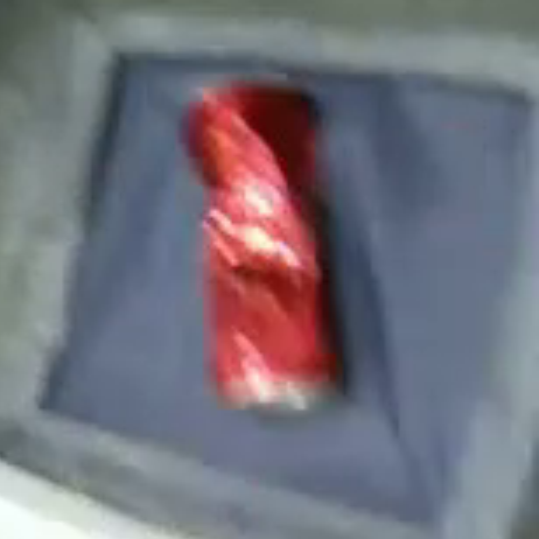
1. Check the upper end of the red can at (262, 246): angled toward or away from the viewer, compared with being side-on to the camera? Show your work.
Ends: upper (244, 82); lower (270, 411)
Axis, lower to upper (right, down, forward): [-0.09, -0.97, 0.21]
Result: away
